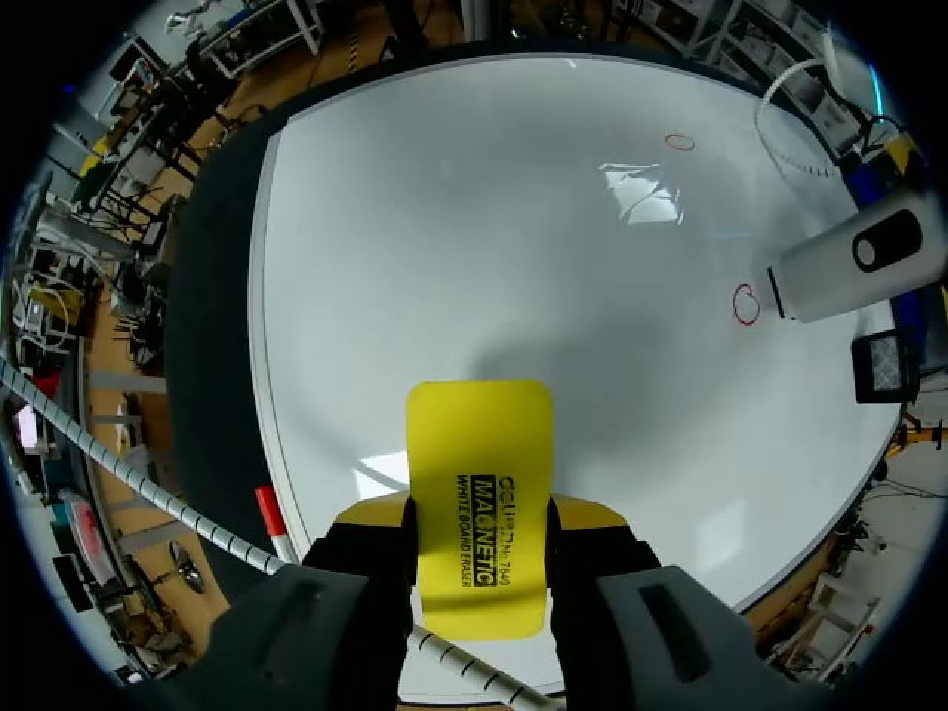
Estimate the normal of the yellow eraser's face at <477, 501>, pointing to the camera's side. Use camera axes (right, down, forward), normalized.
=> x=-0.01, y=-0.17, z=-0.99
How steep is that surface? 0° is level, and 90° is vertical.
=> 5°.
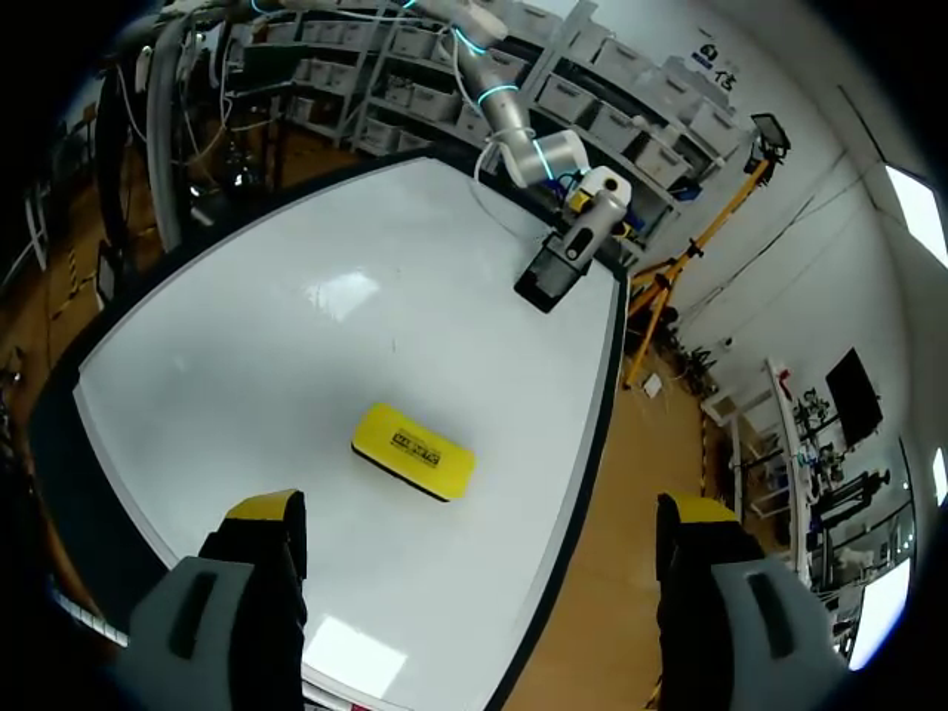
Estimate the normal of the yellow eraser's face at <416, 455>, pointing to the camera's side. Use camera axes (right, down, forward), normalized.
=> x=0.37, y=-0.57, z=-0.74
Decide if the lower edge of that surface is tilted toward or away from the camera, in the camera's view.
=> Toward.
